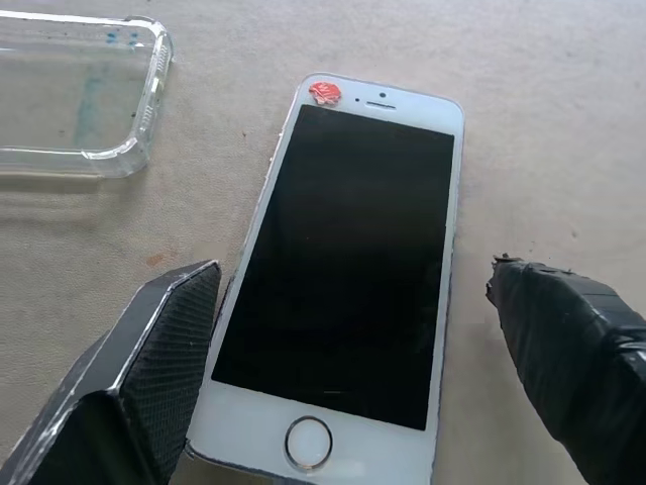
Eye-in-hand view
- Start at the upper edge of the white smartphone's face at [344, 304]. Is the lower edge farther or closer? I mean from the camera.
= Closer.
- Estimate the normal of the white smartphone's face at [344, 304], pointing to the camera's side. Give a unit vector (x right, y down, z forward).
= x=0.10, y=-0.46, z=-0.88
